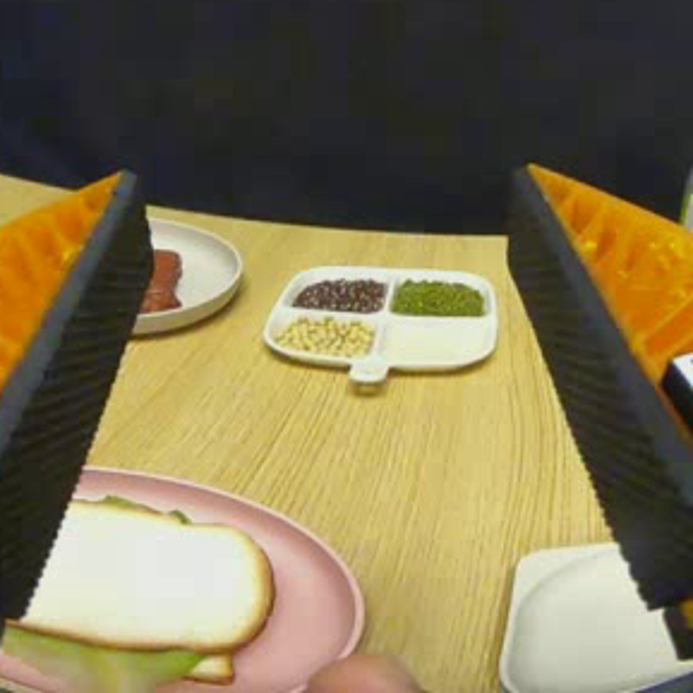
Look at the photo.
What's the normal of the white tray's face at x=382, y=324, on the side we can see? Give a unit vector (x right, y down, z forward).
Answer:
[0.02, -0.78, -0.63]
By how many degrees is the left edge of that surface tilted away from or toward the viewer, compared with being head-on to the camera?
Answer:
Toward by 3 degrees.
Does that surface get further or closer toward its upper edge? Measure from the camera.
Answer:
Further.
